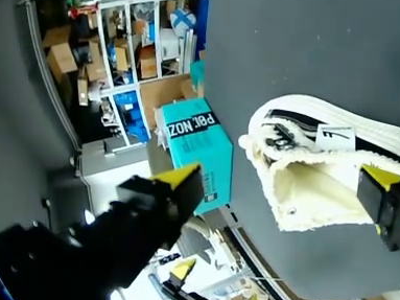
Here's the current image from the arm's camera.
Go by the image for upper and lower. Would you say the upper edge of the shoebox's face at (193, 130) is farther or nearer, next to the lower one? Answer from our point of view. farther
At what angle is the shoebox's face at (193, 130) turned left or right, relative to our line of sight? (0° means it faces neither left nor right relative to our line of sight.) left by 4 degrees
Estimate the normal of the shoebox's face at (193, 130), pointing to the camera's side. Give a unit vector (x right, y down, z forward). (-0.04, -0.62, -0.78)
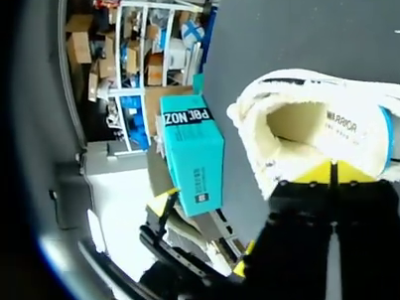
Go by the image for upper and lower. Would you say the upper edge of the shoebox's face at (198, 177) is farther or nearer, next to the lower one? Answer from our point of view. nearer
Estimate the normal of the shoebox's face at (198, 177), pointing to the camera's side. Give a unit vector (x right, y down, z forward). (0.28, 0.69, -0.67)
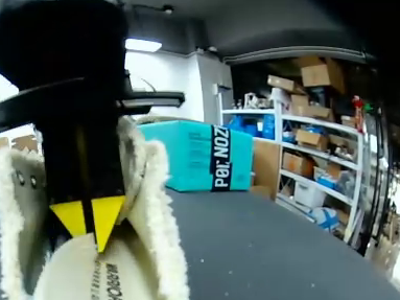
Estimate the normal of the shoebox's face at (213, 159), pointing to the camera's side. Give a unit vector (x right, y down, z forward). (0.60, 0.06, -0.80)
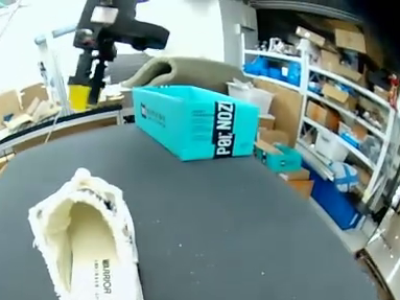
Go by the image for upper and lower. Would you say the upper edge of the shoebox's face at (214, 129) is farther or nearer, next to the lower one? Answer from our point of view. nearer
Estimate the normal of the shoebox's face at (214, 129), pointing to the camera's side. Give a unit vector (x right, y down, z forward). (0.51, 0.36, -0.78)
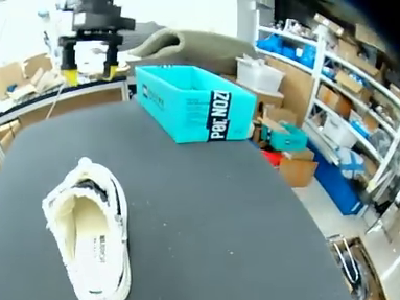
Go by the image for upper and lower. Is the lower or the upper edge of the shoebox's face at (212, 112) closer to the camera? upper
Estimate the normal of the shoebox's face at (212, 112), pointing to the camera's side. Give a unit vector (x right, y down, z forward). (0.44, 0.51, -0.74)
